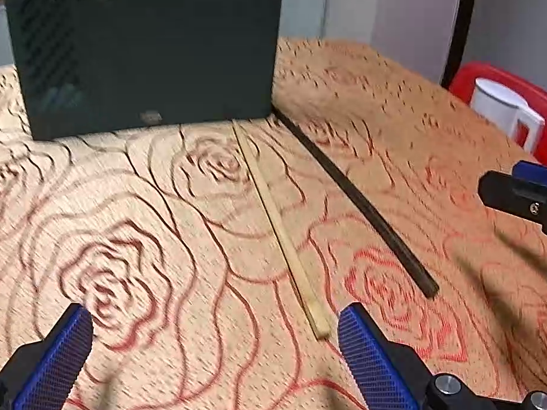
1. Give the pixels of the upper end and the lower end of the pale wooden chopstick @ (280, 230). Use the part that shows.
(233, 121) and (324, 340)
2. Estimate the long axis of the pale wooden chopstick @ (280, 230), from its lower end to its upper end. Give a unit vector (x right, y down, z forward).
x=-0.27, y=-0.62, z=0.73
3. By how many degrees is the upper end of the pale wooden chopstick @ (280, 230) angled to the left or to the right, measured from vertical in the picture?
Left by 23°
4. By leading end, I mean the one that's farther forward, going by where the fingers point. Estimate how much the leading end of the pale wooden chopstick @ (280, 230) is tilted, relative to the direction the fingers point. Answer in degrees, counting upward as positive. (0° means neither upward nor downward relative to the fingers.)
25
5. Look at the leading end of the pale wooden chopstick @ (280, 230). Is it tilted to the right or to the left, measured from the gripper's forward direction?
Left
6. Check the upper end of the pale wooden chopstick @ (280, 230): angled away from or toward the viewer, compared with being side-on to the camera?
Away
